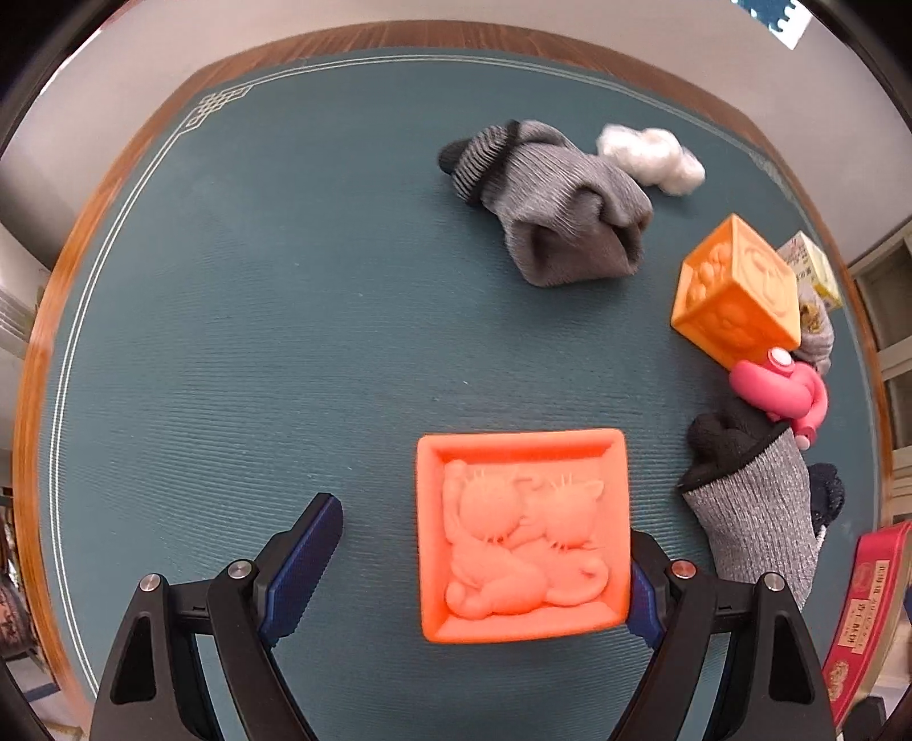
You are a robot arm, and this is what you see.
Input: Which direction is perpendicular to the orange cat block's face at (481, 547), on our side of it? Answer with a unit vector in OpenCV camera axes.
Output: x=0.00, y=-0.37, z=-0.93
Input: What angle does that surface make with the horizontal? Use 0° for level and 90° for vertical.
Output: 6 degrees
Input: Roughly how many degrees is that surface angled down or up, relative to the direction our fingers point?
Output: 32 degrees up
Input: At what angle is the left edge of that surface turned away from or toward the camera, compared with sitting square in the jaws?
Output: 0 degrees
